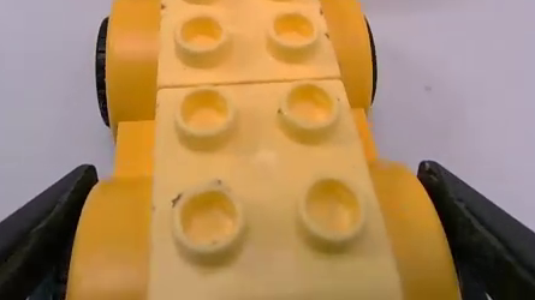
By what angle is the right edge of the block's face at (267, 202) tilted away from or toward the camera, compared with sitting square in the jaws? 4 degrees away.
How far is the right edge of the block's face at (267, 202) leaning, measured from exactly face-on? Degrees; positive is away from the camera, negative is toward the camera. 5
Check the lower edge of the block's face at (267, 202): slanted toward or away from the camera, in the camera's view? Toward.
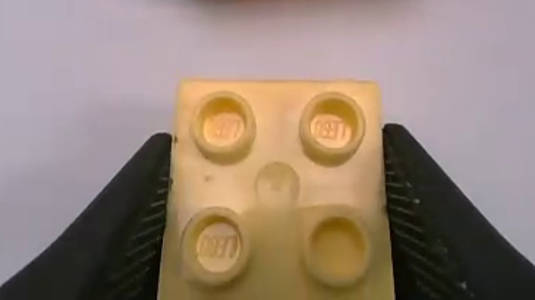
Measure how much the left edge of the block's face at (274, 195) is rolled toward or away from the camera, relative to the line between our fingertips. 3 degrees away.
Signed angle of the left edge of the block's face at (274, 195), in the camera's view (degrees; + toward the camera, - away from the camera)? -3
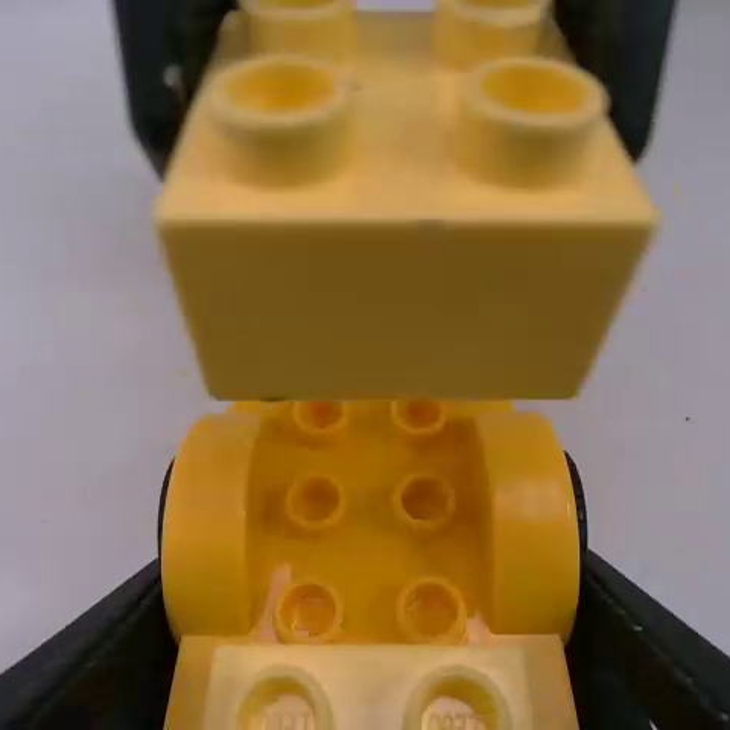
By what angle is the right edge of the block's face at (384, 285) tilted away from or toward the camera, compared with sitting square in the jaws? 0 degrees.
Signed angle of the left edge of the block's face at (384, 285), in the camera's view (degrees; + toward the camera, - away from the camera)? 1
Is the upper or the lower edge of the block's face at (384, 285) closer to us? Upper.
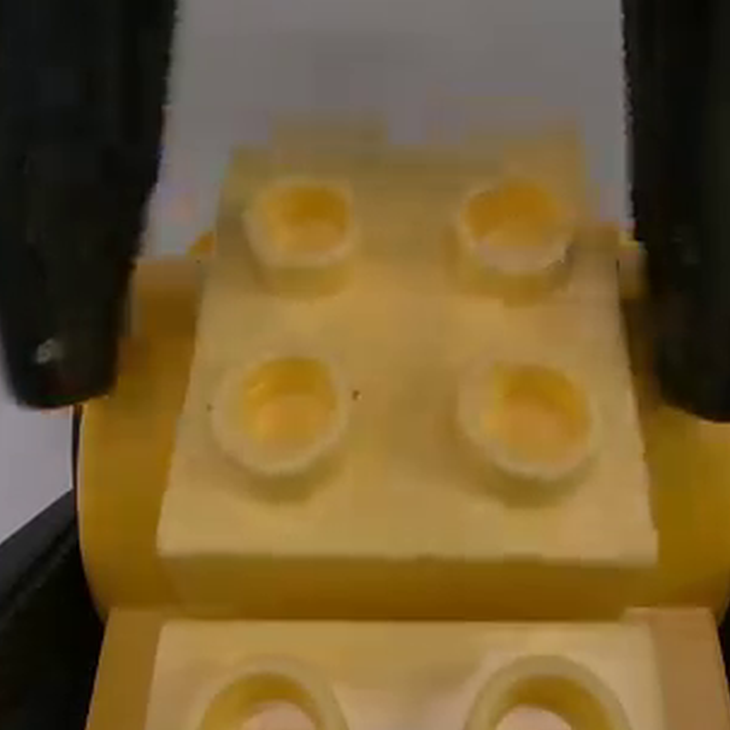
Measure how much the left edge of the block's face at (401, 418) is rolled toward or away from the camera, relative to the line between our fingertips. 2 degrees toward.
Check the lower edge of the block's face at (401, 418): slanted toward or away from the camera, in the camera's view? Toward.
